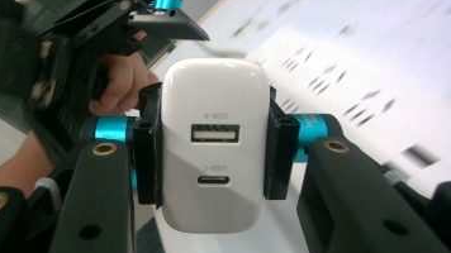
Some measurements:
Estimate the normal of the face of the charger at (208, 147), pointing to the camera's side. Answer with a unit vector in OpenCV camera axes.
[0.11, 0.17, -0.98]
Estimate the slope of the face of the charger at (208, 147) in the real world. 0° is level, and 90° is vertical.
65°
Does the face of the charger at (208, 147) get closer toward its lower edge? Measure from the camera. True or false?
False
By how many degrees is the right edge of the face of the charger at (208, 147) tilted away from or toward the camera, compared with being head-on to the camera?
Away by 3°
